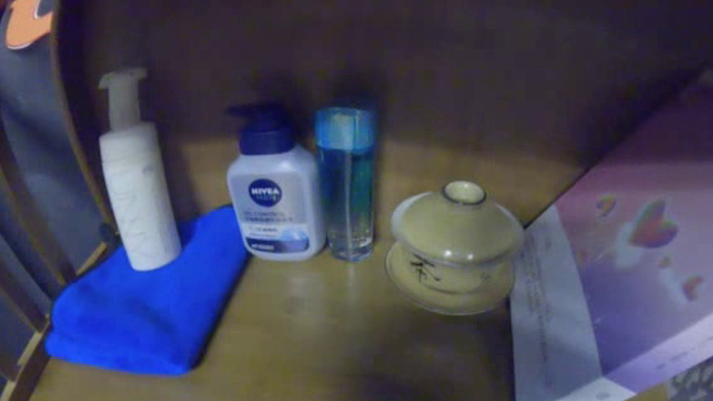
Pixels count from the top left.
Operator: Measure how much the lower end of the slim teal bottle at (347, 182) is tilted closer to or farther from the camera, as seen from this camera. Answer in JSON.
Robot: {"direction": "farther", "degrees": 30}
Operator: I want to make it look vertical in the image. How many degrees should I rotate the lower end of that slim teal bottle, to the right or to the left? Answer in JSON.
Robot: {"turn": "left", "degrees": 2}
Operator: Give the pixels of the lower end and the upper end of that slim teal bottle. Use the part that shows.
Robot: (351, 261) and (346, 106)
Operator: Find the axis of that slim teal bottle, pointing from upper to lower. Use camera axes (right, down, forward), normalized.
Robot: x=0.03, y=0.85, z=0.53
